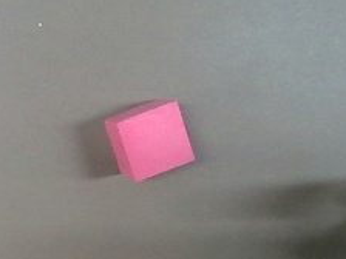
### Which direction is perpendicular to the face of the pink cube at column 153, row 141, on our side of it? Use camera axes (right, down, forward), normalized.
[0.29, 0.07, -0.95]

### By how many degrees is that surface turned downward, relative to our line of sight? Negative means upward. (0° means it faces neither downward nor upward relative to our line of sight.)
5

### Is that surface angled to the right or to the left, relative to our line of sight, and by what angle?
to the right by 15 deg

